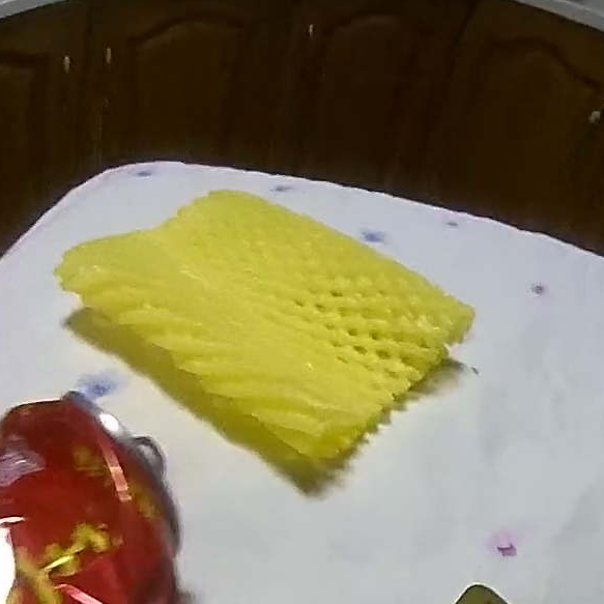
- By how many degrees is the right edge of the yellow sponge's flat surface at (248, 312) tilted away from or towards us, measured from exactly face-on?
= away from us by 6°
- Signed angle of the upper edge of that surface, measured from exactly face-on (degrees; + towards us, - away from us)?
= -52
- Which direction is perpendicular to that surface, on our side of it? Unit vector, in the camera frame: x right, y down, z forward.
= x=0.13, y=-0.80, z=-0.59
